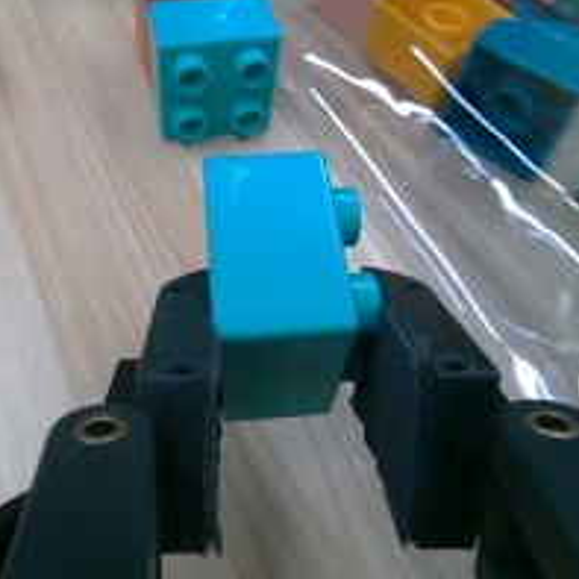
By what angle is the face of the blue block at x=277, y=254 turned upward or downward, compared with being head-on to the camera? Upward by 30 degrees.
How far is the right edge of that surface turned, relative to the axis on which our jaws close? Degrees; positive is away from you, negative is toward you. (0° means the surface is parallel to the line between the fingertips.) -2
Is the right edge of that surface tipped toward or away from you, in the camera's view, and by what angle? Away from me by 2 degrees.
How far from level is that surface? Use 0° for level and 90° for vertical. 7 degrees.
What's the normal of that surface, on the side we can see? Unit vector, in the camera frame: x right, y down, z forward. x=0.05, y=-0.45, z=-0.89
